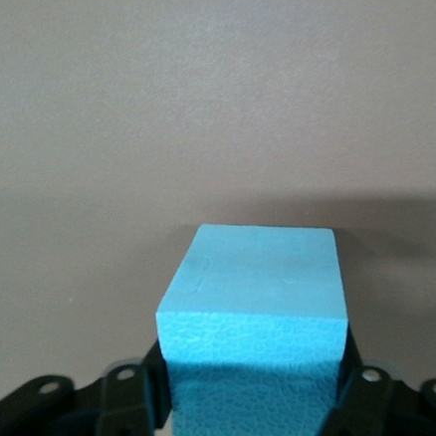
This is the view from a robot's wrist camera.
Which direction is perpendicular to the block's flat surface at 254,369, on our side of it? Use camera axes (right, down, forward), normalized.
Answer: [-0.18, 0.35, -0.92]
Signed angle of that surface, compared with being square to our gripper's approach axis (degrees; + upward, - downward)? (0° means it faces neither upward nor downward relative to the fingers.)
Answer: -11
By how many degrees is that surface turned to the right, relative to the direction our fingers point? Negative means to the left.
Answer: -1
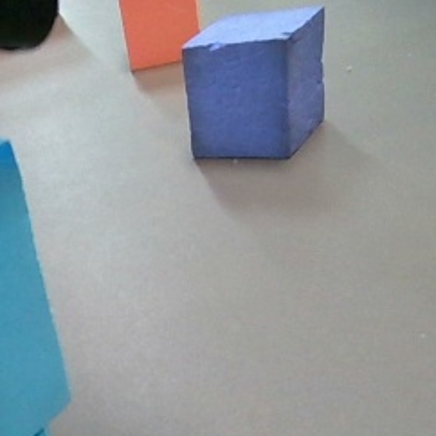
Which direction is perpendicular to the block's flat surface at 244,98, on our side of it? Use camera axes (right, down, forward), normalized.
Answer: [-0.36, 0.50, -0.79]
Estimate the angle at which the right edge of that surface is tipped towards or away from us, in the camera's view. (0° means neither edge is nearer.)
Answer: 21 degrees towards
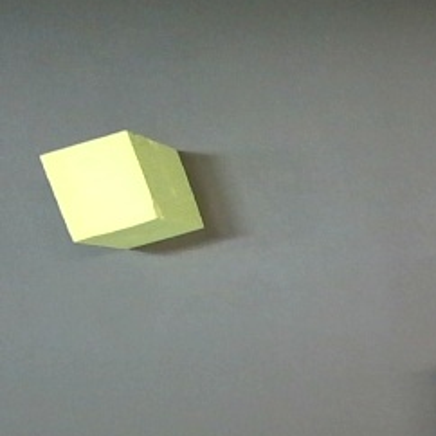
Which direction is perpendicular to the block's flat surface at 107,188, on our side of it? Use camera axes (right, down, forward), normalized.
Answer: [-0.45, -0.07, -0.89]
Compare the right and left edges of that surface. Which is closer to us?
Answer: Right
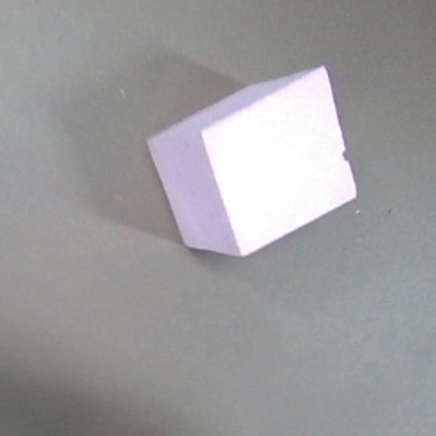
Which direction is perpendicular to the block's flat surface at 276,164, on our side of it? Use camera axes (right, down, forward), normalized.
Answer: [0.47, 0.11, -0.87]
